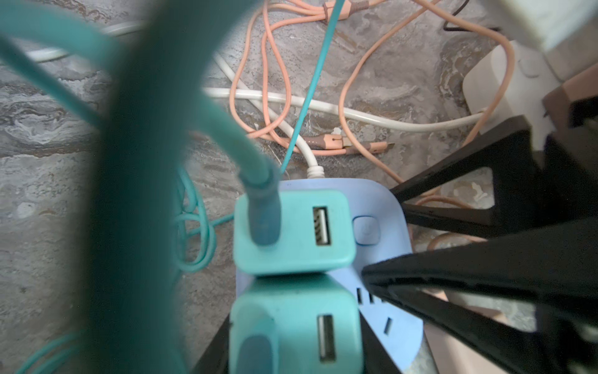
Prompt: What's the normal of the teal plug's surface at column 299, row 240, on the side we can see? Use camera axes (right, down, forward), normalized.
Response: x=0.08, y=-0.32, z=-0.94

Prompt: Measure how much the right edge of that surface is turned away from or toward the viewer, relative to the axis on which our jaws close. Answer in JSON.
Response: {"direction": "away", "degrees": 3}

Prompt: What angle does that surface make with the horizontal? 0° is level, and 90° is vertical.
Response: 3°

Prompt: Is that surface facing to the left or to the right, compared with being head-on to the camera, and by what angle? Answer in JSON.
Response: {"direction": "right", "degrees": 5}

